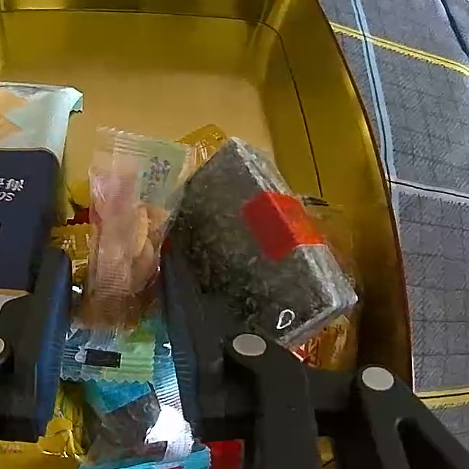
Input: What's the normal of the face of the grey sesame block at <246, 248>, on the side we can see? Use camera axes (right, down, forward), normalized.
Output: (-0.39, -0.12, -0.91)
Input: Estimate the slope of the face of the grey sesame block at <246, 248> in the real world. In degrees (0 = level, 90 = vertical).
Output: 41°
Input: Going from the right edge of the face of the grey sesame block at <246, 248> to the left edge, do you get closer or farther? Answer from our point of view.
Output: farther
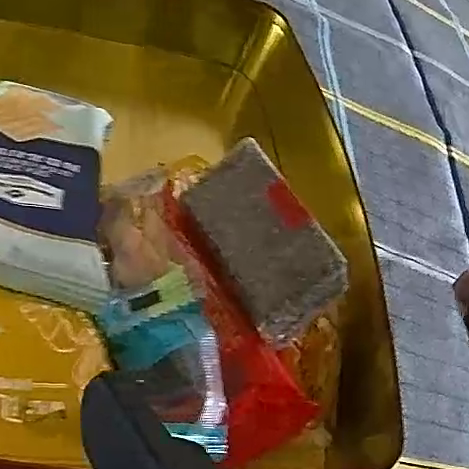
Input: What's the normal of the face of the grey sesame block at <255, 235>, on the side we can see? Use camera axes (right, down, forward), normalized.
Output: (-0.09, -0.38, -0.92)
